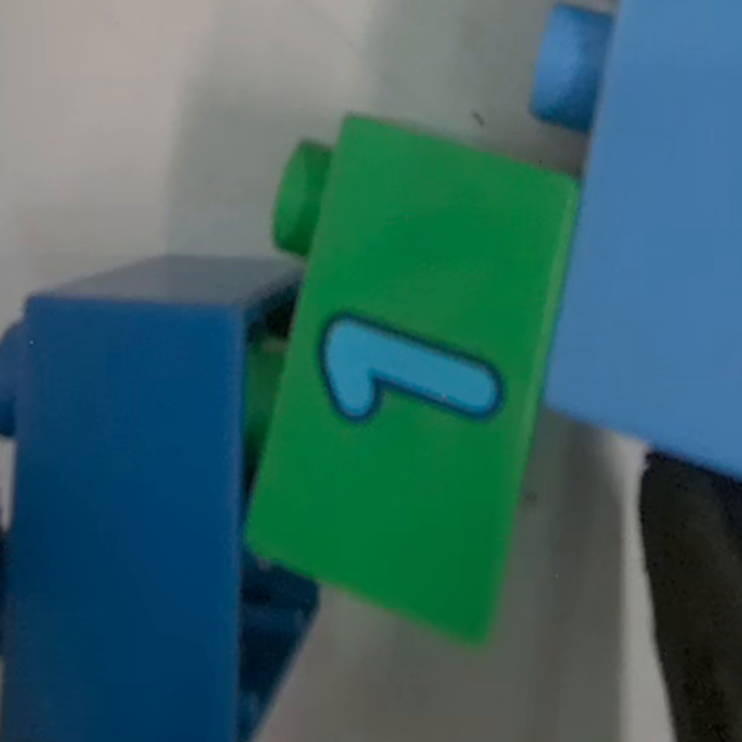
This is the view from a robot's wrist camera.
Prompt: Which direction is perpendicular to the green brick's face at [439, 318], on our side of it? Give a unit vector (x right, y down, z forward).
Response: [-0.19, 0.20, -0.96]

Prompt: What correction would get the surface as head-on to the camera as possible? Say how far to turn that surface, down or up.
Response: Turn it up by 9°

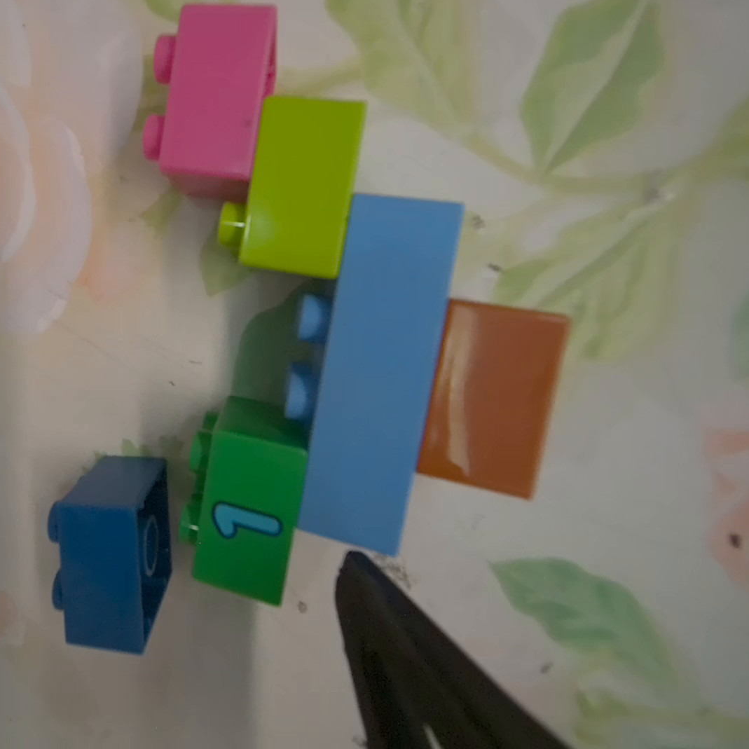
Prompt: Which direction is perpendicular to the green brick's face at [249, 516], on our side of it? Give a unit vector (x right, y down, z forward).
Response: [0.09, 0.19, -0.98]

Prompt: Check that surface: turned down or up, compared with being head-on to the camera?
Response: Down

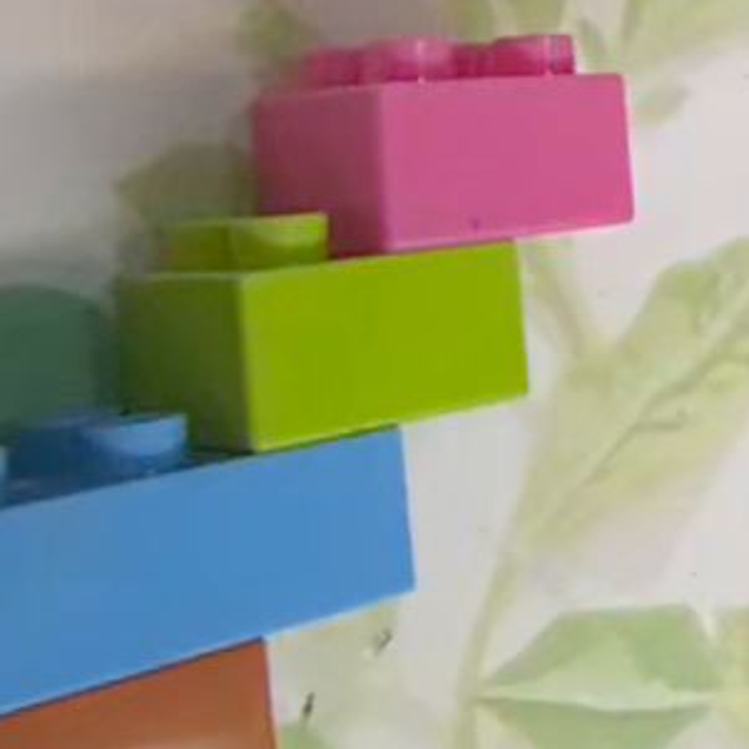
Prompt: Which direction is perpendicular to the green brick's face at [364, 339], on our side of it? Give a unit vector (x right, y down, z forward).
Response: [0.46, 0.05, -0.89]

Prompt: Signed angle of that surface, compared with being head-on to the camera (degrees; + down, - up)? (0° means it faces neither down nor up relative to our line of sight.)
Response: 2

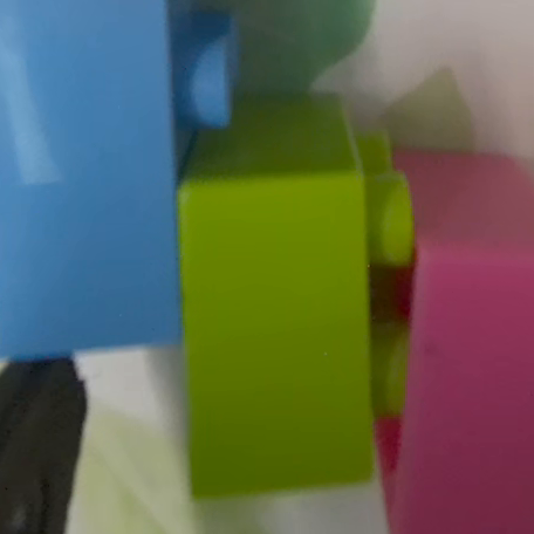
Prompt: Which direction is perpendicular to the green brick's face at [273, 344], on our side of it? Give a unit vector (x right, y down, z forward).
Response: [-0.02, 0.47, -0.88]

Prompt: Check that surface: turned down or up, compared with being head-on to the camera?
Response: Down

